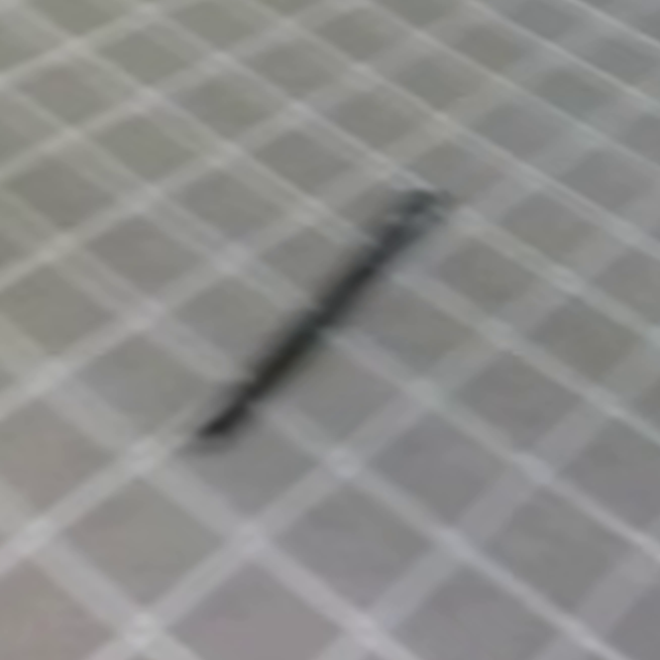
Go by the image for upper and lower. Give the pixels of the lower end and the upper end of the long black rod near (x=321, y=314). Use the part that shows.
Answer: (x=203, y=442) and (x=436, y=188)
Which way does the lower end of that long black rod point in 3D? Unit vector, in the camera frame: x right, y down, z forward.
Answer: [-0.54, 0.61, -0.58]
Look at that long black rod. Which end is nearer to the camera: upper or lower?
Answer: lower
